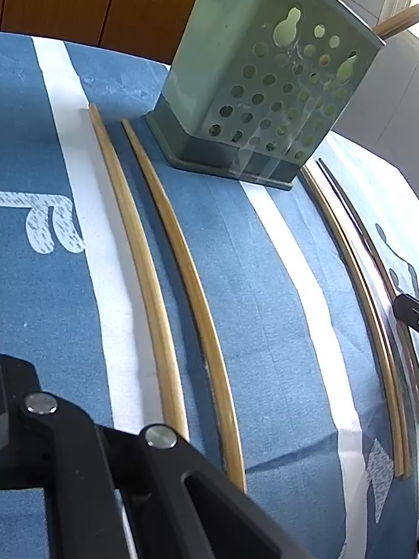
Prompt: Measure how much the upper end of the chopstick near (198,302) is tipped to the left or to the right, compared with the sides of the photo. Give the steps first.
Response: Ends: upper (123,119); lower (237,494)
Result: Left by 17 degrees.

